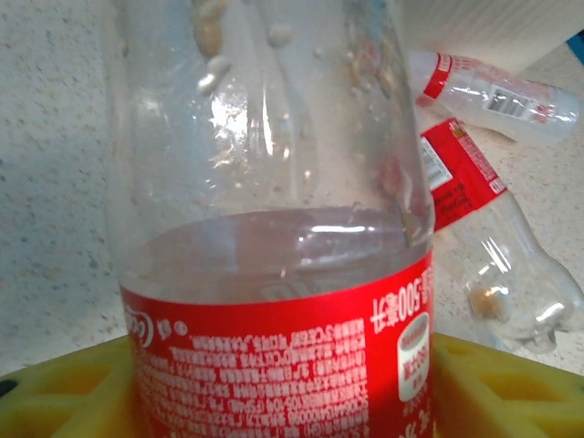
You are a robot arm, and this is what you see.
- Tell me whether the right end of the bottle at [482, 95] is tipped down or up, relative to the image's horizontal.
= down
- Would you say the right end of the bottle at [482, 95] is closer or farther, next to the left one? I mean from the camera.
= farther
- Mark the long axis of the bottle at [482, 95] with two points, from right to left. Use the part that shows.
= [572, 128] and [403, 66]
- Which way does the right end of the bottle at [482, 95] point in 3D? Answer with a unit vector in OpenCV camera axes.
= [0.95, 0.30, 0.09]
